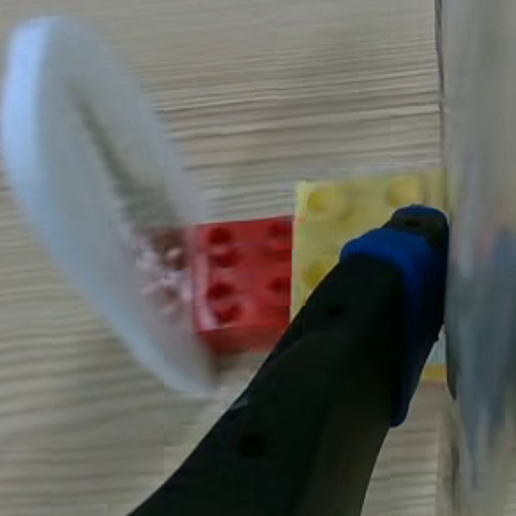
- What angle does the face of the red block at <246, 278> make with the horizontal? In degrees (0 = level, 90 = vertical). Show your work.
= Normal (right, down, forward): x=-0.34, y=-0.26, z=-0.90
Up: x=-0.28, y=-0.34, z=-0.90
Result: 6 deg
